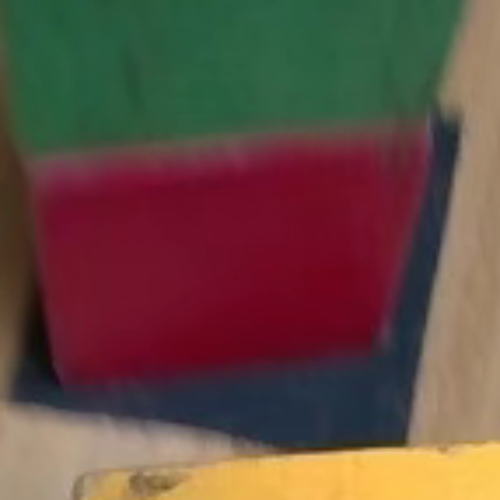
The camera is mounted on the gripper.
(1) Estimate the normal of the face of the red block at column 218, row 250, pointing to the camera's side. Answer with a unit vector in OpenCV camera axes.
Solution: x=0.12, y=0.77, z=-0.62
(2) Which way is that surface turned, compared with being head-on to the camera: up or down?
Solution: down
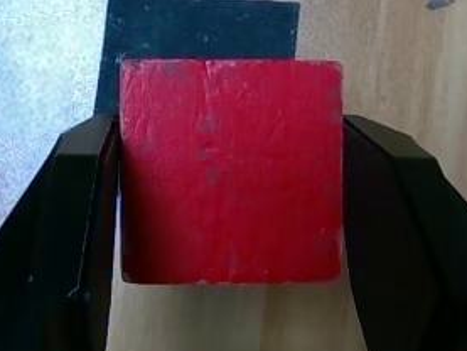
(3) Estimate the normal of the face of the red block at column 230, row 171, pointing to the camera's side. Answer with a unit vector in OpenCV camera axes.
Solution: x=0.09, y=0.06, z=-0.99
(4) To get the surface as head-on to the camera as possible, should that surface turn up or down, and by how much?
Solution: turn it up by 3°
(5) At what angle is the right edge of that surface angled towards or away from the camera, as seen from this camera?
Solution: away by 5°
